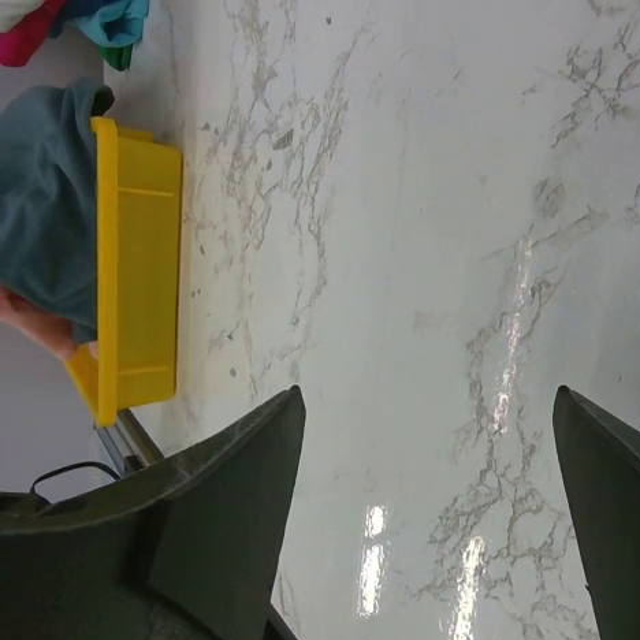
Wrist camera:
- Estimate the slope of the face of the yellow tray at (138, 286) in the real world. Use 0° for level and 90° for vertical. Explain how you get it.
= Normal (right, down, forward): [0.68, 0.23, -0.70]
Up: [-0.86, 0.04, -0.51]
Result: 77 degrees.
